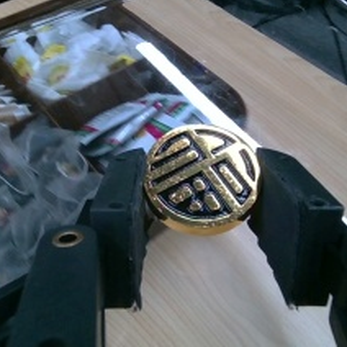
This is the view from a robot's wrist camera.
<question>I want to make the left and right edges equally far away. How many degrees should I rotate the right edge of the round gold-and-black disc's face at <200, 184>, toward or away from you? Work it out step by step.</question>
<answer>Normal (right, down, forward): x=-0.08, y=-0.48, z=-0.87
Result: turn it 1° away from me</answer>
